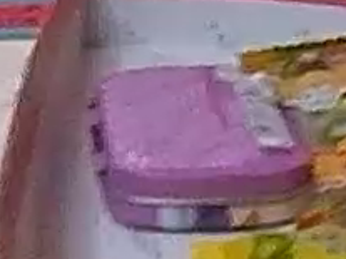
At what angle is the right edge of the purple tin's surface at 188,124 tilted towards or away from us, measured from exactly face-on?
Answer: 2 deg away
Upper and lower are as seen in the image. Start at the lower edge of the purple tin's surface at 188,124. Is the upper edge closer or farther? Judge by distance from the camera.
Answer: farther
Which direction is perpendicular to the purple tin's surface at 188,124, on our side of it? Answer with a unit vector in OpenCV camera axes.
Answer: [0.01, -0.86, -0.50]
